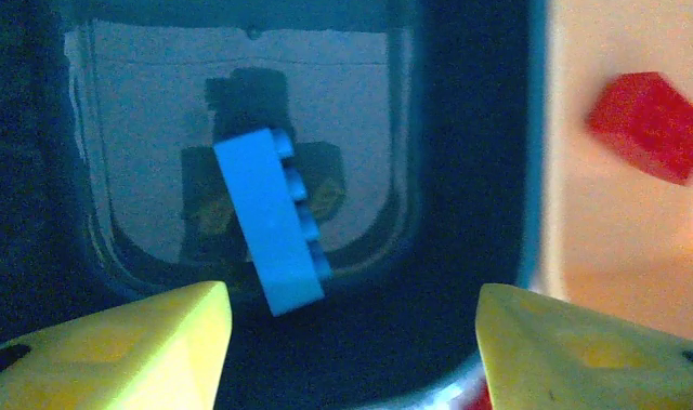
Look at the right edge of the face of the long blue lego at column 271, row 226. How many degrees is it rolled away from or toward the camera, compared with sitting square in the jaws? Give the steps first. Normal (right, down, forward): [0.21, 0.23, -0.95]
Line between the fingertips: [1.00, 0.00, -0.02]
Result: 13° away
